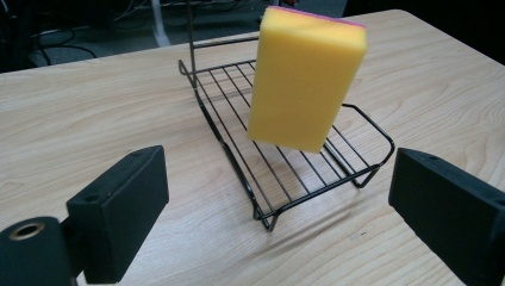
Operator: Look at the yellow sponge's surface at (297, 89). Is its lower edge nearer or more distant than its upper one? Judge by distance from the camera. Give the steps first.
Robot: Normal (right, down, forward): (-0.17, 0.73, -0.66)
Result: More distant
